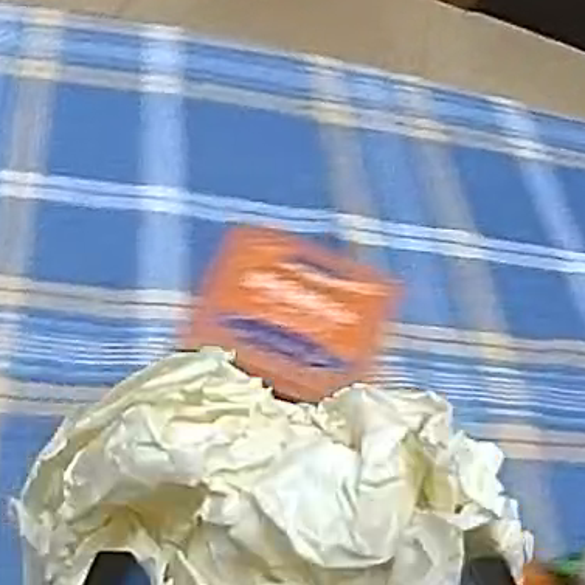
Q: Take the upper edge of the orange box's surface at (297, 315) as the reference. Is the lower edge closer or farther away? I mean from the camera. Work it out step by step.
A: Normal (right, down, forward): [0.26, -0.67, -0.70]
Result: closer
